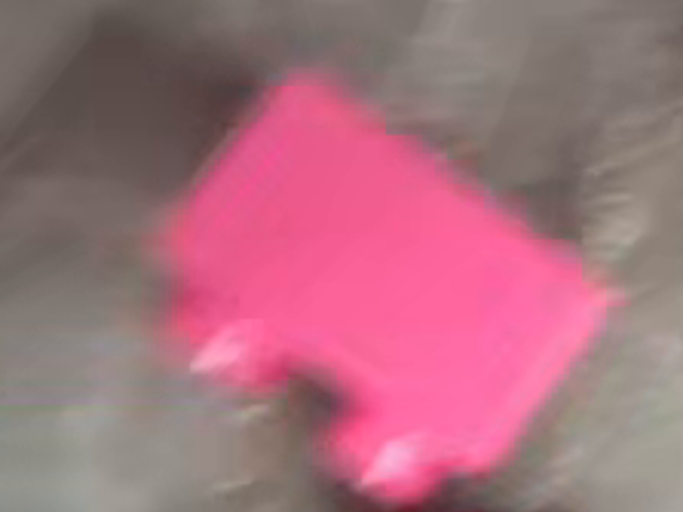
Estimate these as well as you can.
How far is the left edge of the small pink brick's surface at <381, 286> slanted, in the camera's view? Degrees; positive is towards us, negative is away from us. -2
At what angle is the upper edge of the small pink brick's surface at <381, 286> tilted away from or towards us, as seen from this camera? away from us by 4°
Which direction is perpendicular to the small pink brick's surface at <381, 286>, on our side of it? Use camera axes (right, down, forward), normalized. (-0.05, -0.08, -1.00)
